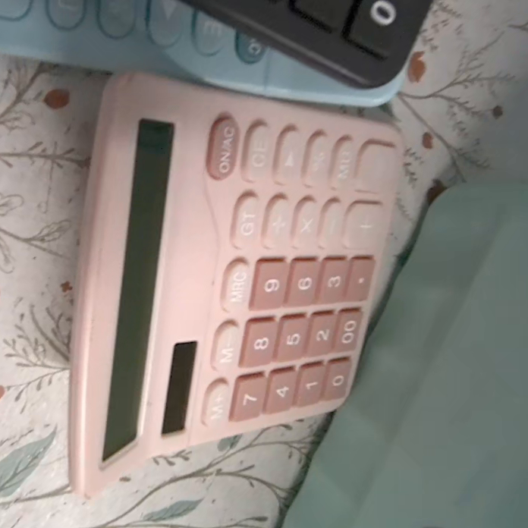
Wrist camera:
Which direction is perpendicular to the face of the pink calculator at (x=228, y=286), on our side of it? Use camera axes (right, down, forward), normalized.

[0.67, 0.26, -0.69]

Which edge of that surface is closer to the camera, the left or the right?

the left edge

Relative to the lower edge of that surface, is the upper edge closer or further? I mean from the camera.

closer

